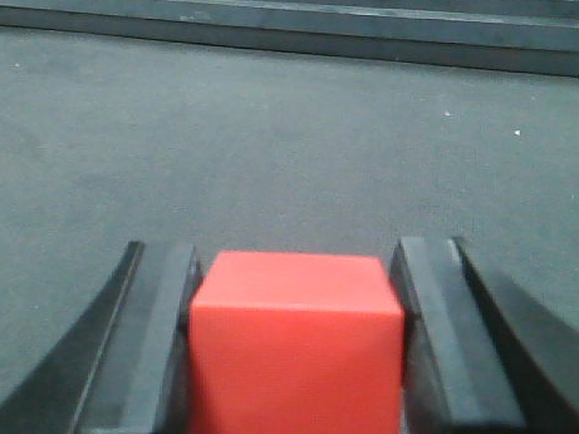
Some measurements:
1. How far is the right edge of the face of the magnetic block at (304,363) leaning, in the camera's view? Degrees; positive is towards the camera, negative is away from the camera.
-3
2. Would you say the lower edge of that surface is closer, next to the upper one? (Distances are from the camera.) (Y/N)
N
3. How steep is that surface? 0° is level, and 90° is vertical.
69°
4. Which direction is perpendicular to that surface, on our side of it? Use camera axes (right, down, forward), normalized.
(0.02, 0.27, -0.96)
